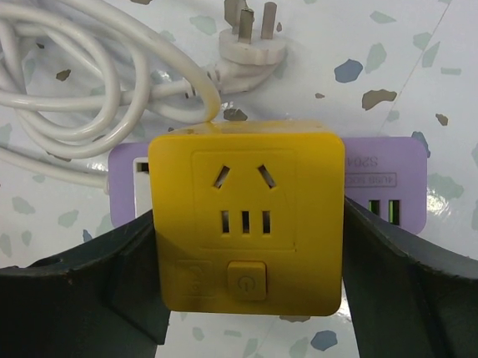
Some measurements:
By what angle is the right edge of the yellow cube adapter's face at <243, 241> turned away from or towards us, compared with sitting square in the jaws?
3 degrees towards
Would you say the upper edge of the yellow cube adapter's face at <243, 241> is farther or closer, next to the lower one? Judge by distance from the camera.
closer
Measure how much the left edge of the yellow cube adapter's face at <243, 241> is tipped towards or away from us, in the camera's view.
7 degrees away
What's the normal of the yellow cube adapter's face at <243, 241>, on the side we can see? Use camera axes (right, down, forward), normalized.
[-0.13, 0.23, -0.97]
